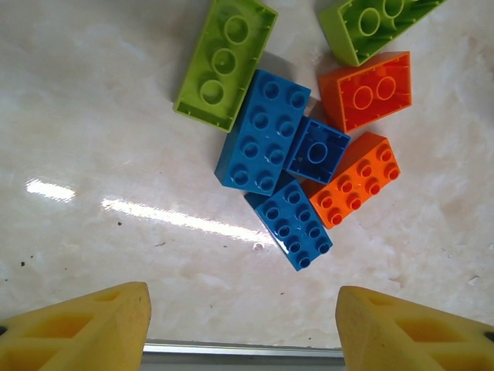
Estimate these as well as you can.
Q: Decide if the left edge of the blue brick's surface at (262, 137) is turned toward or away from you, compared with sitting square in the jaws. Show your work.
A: Normal (right, down, forward): x=0.32, y=0.37, z=-0.87
Line between the fingertips: x=1.00, y=0.01, z=0.01
Result: toward
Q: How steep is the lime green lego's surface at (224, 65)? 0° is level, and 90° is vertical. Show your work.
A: Normal (right, down, forward): x=0.31, y=0.37, z=-0.88
Up: x=0.32, y=0.36, z=-0.87
Result: 1°
